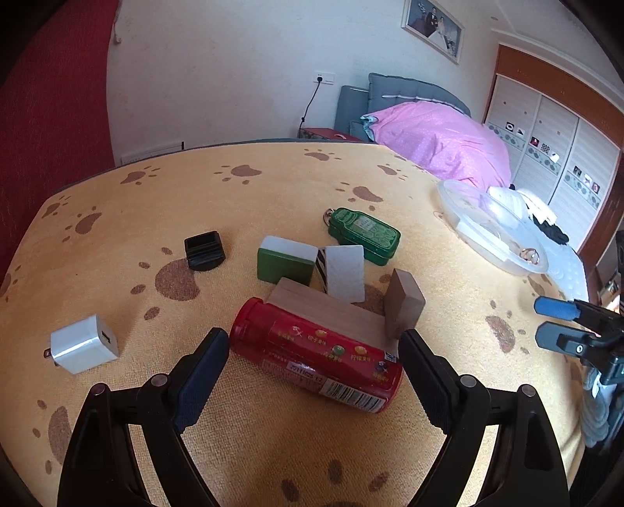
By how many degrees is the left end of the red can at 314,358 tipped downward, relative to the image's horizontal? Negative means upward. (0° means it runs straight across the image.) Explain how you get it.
Ends: left 235,317; right 396,392
Result: -25
